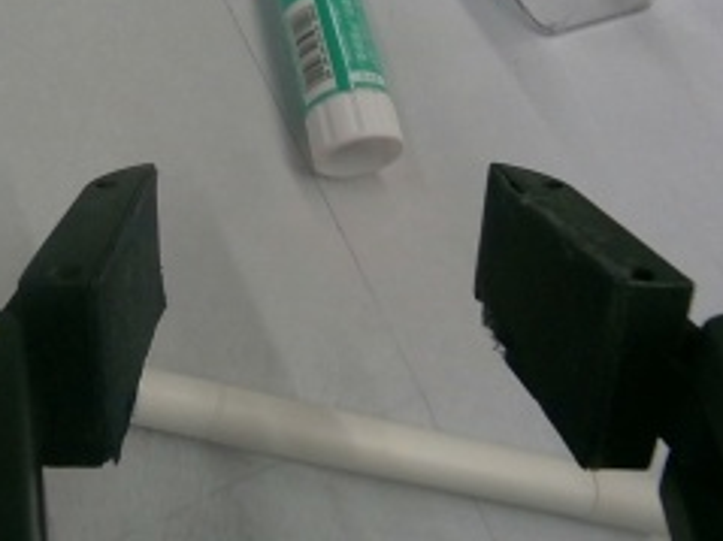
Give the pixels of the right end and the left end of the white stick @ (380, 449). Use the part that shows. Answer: (666, 511) and (138, 395)
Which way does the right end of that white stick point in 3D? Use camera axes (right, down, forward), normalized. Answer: x=0.94, y=0.22, z=0.26
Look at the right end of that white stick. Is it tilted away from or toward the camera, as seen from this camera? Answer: away
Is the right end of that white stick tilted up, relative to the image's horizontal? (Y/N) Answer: N
